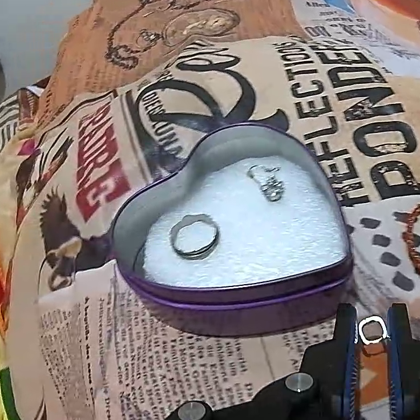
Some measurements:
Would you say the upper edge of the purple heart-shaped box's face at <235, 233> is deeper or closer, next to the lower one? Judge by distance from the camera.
Deeper

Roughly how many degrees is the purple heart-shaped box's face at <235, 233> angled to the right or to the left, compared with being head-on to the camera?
To the left by 15 degrees

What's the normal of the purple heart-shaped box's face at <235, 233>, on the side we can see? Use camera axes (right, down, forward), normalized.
[-0.25, -0.67, -0.70]

